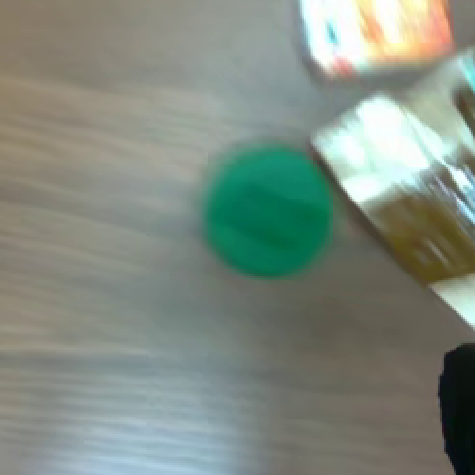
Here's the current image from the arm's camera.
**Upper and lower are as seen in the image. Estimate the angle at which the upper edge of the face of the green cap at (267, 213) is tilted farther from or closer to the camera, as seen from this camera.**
6° closer

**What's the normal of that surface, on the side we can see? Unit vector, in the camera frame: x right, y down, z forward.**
[-0.02, 0.14, -0.99]

